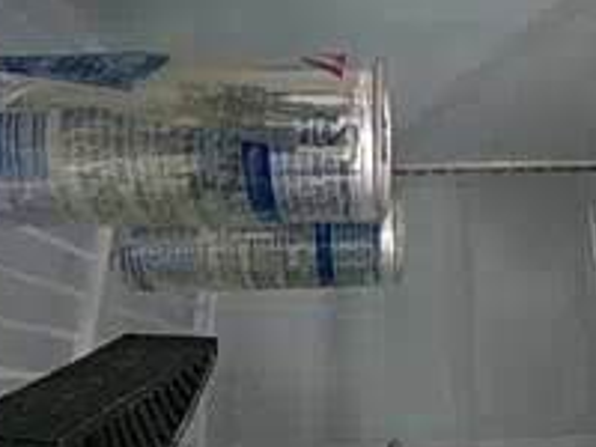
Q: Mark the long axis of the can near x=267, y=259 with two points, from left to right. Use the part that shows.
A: x=114, y=264 and x=404, y=254
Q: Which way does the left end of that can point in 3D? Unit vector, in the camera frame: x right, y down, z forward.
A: (-0.98, 0.02, 0.20)
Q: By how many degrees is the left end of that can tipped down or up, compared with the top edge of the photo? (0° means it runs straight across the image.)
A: 2° down
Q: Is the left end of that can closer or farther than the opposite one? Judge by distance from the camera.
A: farther
